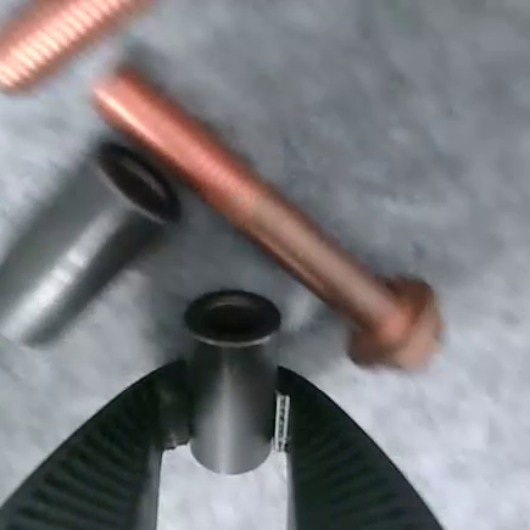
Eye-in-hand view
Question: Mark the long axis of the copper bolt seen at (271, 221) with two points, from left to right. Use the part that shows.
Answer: (105, 74) and (427, 360)

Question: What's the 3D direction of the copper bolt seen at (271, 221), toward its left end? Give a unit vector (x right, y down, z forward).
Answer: x=-0.72, y=-0.60, z=-0.34

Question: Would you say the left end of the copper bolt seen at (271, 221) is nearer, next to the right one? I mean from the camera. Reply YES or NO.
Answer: YES

